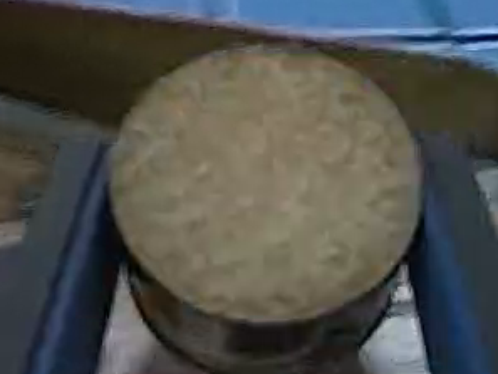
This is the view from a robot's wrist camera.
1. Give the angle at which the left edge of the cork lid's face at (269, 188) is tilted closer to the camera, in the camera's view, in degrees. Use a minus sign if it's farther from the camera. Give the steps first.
Normal (right, down, forward): [0.00, -0.43, -0.90]
Result: 1
